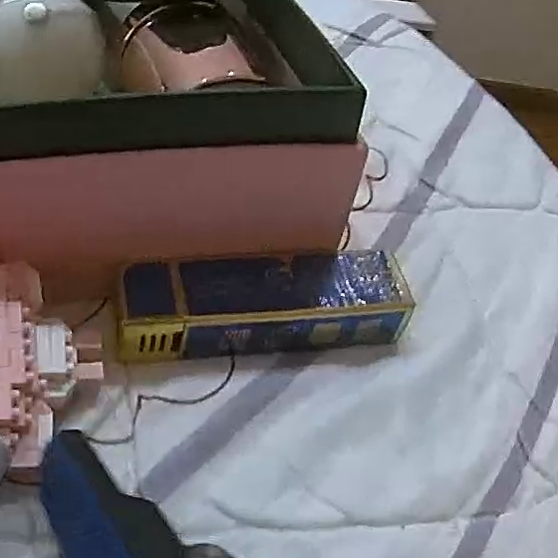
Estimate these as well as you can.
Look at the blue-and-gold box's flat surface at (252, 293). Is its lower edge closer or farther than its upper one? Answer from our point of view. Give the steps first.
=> Normal (right, down, forward): x=0.25, y=-0.63, z=-0.73
Result: closer
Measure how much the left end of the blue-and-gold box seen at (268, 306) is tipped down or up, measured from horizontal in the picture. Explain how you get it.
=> Ends: left (118, 311); right (413, 299)
Result: down by 2°
